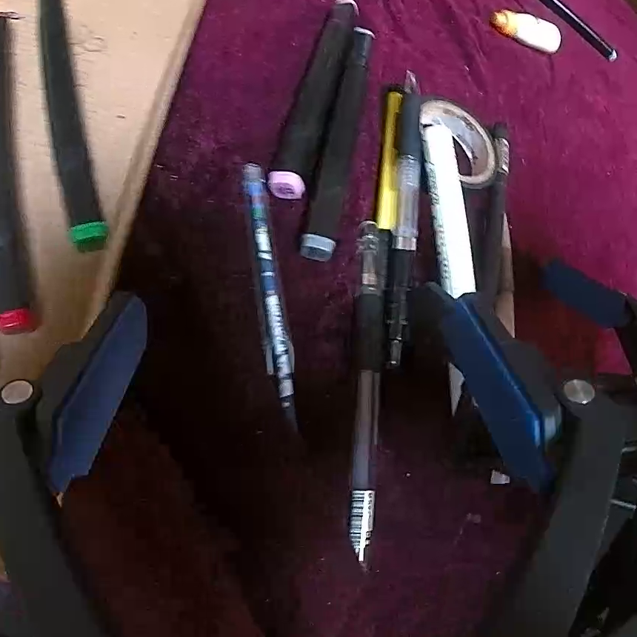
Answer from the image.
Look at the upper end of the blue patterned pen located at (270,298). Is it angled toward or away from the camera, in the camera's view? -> Away.
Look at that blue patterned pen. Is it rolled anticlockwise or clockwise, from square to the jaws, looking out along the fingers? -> Anticlockwise.
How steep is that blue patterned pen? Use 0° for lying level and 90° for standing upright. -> 0 degrees.
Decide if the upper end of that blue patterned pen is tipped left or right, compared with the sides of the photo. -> Left.
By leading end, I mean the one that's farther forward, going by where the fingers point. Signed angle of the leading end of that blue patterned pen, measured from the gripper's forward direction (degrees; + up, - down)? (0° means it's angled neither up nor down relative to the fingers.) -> 45
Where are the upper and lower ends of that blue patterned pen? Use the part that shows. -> (251,163) and (291,431)
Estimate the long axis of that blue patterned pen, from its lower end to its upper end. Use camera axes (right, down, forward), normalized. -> [-0.17, -0.97, 0.18]
